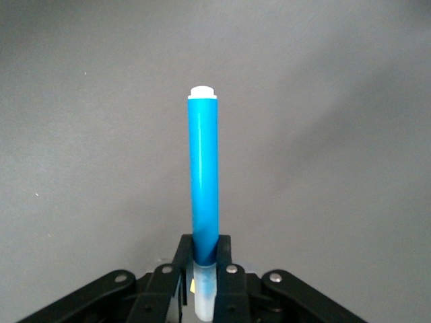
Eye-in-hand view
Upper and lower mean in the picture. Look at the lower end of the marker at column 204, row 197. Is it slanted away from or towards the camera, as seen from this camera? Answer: Away.
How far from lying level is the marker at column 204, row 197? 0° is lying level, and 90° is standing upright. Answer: 0°.
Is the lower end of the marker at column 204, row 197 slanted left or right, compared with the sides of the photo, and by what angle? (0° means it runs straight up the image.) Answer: 1° right.
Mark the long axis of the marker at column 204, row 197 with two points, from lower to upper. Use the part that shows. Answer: column 205, row 321 and column 203, row 86
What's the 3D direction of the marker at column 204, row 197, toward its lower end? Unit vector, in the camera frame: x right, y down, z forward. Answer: x=0.00, y=0.98, z=0.21
